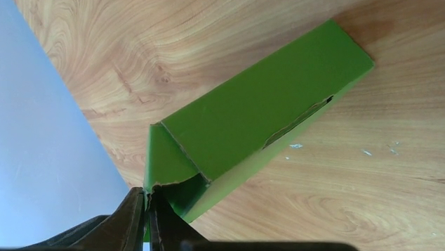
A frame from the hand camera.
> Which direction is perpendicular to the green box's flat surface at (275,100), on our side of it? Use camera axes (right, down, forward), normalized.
[0.26, -0.39, -0.88]
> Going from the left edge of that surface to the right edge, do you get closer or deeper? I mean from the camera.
Deeper.
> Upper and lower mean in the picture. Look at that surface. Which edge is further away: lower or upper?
The upper edge.
